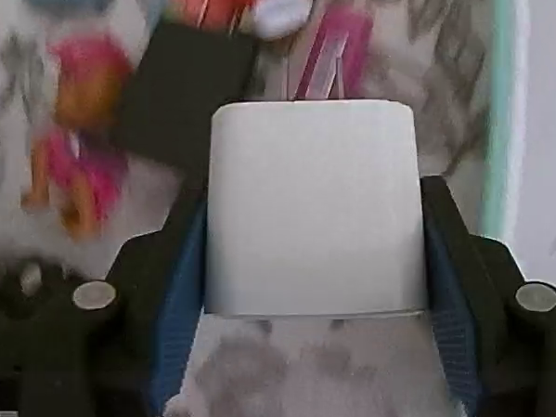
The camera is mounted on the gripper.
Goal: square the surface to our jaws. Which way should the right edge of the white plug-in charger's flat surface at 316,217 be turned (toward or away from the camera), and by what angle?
Turn it toward the camera by 1°.

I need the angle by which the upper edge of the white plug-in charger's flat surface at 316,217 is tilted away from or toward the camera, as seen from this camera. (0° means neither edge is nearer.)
Away by 5°.

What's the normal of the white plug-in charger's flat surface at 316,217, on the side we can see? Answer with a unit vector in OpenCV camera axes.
x=-0.04, y=-0.10, z=-0.99

